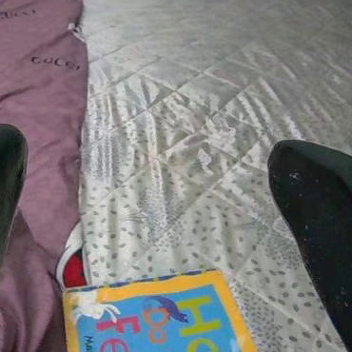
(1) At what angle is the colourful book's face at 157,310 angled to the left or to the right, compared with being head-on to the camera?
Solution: 10 deg right
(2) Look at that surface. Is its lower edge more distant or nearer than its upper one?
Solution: nearer
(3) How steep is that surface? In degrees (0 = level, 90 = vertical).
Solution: 2 deg
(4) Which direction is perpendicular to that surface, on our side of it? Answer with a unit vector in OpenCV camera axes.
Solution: (0.18, -0.71, -0.69)
